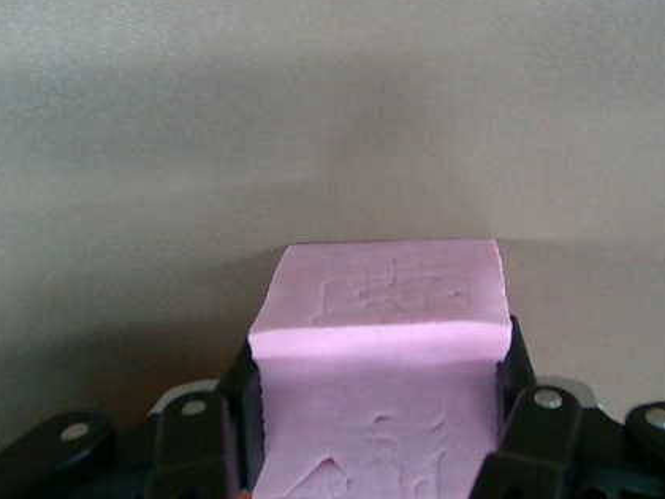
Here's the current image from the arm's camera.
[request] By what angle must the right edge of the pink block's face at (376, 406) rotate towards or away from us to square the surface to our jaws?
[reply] 0°
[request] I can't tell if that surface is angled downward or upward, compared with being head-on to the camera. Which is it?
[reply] down
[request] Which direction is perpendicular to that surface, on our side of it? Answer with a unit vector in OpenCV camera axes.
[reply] x=-0.15, y=0.17, z=-0.97
